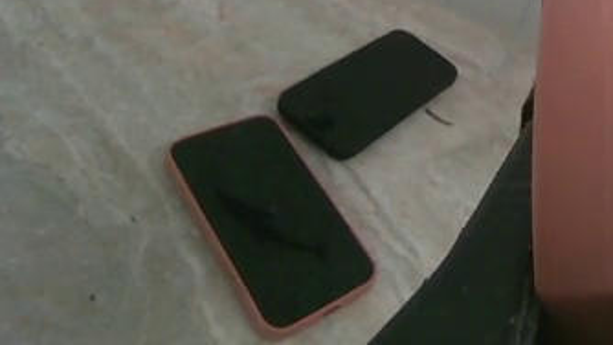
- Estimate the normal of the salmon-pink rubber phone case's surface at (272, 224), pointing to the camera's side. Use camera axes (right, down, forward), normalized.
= x=0.17, y=-0.63, z=-0.76
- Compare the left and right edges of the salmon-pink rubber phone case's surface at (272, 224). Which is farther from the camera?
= right
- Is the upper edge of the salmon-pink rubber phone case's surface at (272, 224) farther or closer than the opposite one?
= farther
